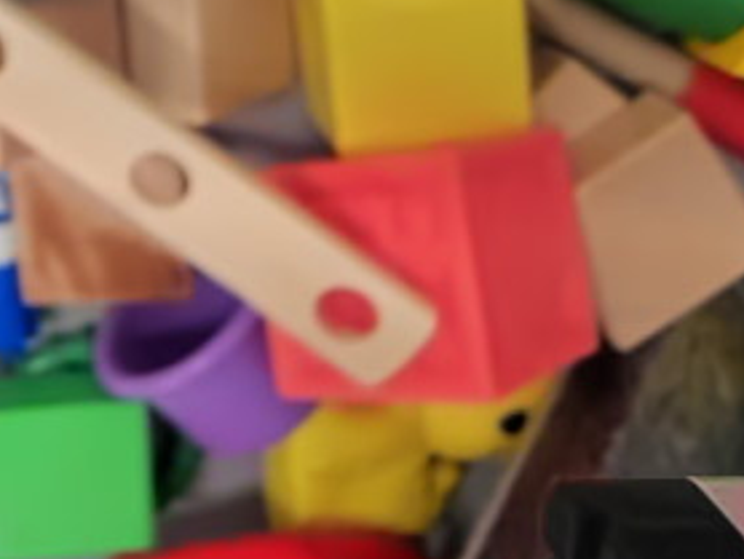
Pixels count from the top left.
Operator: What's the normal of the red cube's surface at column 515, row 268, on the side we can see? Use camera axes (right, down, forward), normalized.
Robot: x=0.86, y=-0.05, z=-0.51
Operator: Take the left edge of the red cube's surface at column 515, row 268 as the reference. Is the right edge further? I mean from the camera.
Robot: Yes
